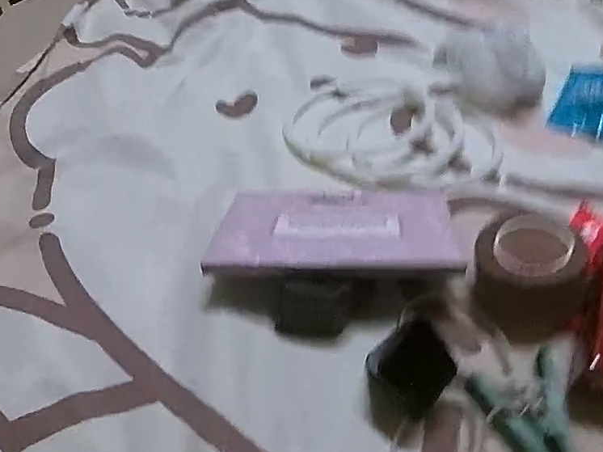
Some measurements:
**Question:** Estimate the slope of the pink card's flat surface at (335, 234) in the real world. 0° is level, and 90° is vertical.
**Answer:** 19 deg

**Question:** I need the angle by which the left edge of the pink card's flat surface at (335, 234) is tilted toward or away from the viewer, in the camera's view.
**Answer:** Away by 3 deg

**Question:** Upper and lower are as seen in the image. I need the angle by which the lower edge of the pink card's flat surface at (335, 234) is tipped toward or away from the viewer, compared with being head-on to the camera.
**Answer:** Toward by 63 deg

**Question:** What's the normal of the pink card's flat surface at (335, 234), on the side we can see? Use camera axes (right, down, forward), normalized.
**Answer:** (-0.06, -0.90, -0.44)

